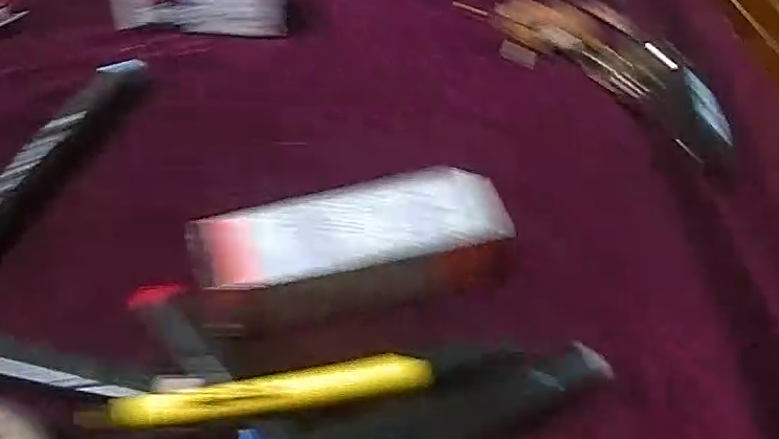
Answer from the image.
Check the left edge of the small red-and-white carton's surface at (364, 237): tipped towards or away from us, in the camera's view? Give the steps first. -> Normal (right, down, forward): x=0.17, y=-0.61, z=-0.77
Result: Towards
